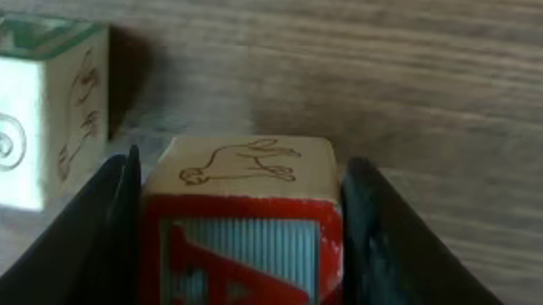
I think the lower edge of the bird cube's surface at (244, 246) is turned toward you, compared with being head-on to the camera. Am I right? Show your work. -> Normal (right, down, forward): x=-0.03, y=0.28, z=-0.96
Result: nope
